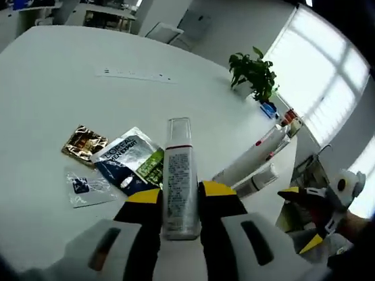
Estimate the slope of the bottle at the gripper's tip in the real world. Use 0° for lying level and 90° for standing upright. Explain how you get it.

Ends: lower (180, 240); upper (179, 118)
Axis, upper to lower (right, down, forward): (0.05, 0.79, -0.61)
Up: (0.50, -0.60, -0.63)
Result: 3°.

